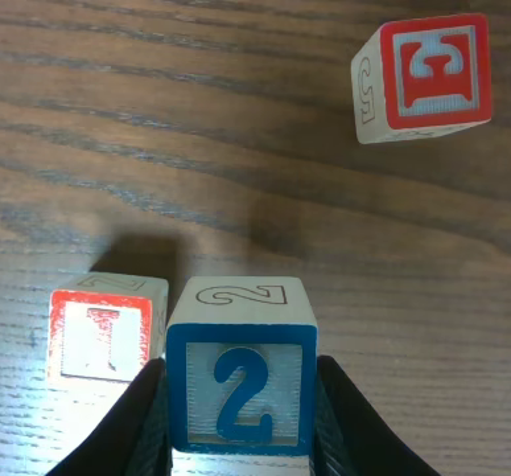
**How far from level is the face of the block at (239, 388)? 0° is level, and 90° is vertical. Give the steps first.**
Normal (right, down, forward): [0.00, 0.06, -1.00]
Up: [0.04, 0.09, -1.00]
Result: 3°.

